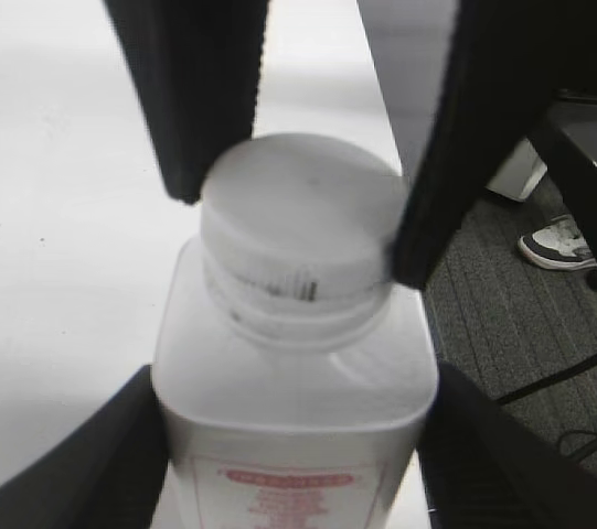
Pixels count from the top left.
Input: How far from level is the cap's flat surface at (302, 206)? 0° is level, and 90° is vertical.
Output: 6 degrees.
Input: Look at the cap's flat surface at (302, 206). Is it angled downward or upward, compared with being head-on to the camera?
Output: Up.
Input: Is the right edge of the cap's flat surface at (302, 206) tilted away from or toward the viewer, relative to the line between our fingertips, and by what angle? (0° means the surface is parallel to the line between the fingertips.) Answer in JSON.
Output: {"direction": "away", "degrees": 7}
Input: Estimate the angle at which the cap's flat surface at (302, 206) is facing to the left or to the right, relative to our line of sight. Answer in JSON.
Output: {"direction": "right", "degrees": 11}
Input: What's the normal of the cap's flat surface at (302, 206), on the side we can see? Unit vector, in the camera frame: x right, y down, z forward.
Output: [0.14, -0.61, -0.78]
